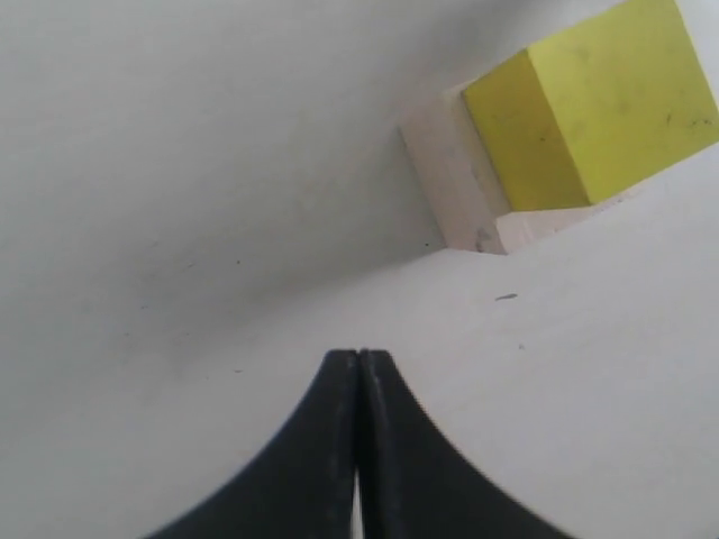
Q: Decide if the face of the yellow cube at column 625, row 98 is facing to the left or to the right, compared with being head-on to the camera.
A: Right.
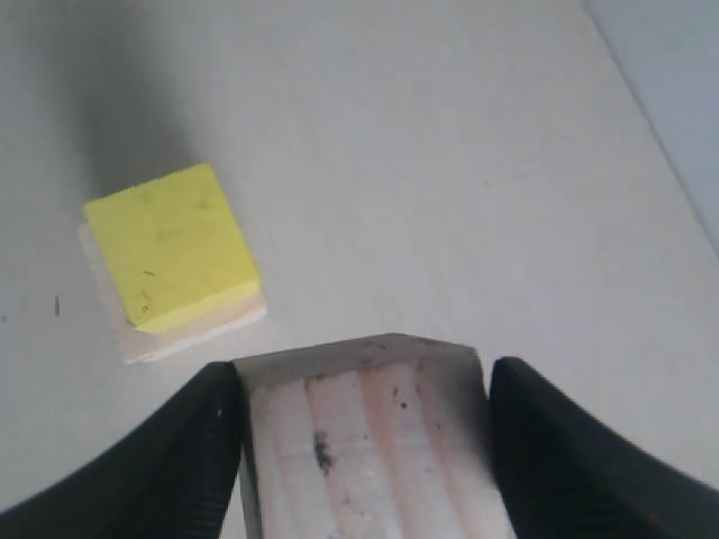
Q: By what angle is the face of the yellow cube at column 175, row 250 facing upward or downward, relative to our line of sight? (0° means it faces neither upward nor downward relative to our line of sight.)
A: 12° up.
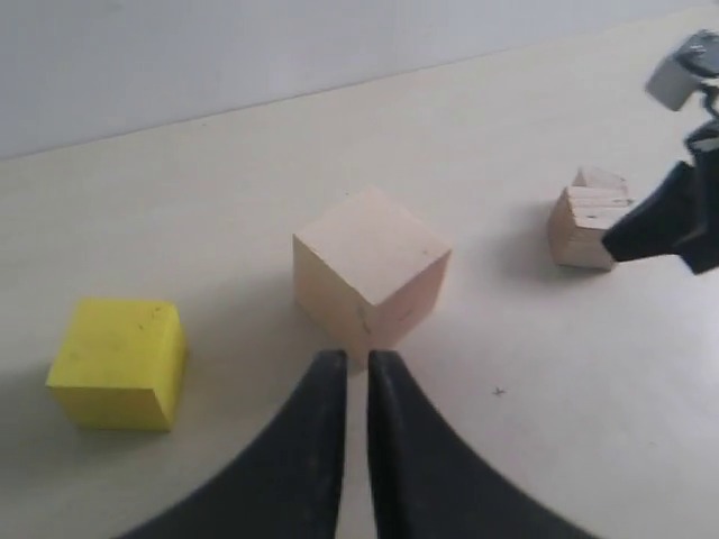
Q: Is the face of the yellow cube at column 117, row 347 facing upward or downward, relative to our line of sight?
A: Up.
